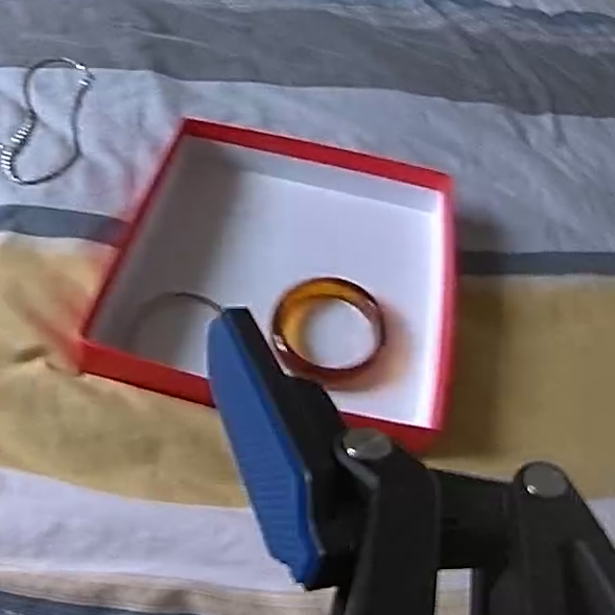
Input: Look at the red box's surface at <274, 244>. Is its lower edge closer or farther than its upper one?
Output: closer
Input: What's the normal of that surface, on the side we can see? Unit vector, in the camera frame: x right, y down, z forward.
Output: (0.20, -0.59, -0.79)
